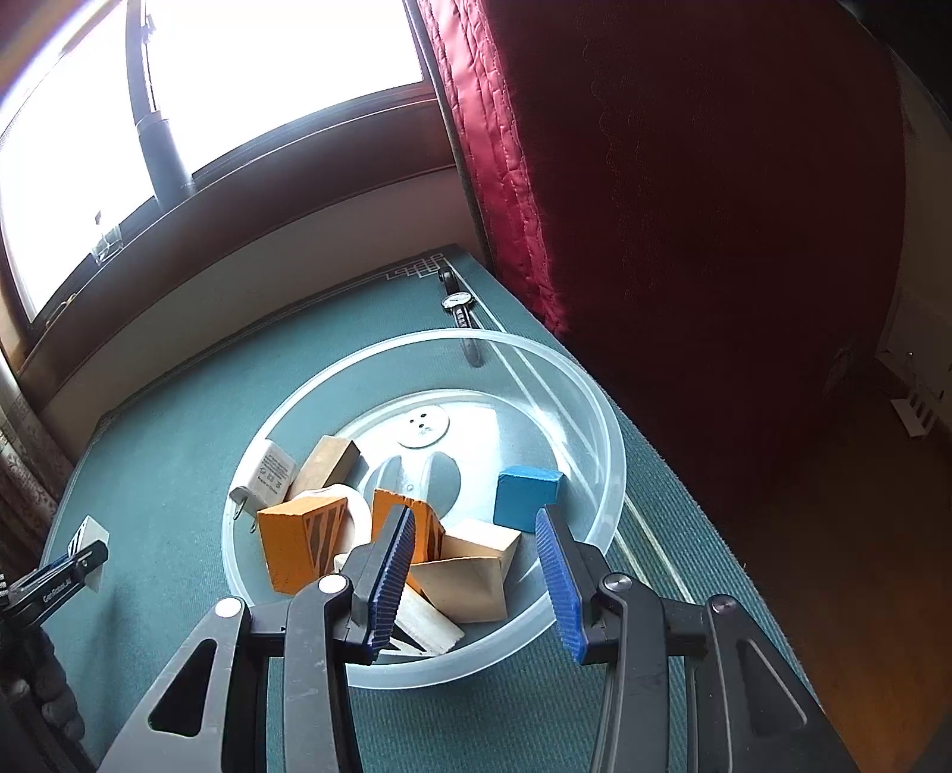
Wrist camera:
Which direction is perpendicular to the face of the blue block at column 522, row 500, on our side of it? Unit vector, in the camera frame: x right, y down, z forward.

x=-0.32, y=-0.09, z=-0.94

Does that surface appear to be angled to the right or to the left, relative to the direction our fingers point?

Left.

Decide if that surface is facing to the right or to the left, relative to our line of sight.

Left.

